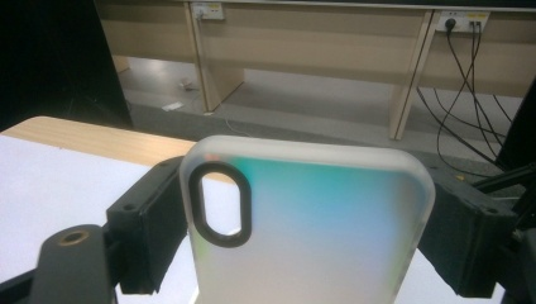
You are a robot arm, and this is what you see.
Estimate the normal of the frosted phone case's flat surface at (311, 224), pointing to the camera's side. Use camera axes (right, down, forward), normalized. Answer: [-0.10, 0.43, -0.90]
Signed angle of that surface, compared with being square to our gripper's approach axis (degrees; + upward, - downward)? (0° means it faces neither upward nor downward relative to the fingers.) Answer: -8
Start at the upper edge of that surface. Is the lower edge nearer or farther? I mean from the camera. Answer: Farther
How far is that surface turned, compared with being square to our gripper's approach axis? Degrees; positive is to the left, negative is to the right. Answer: 6
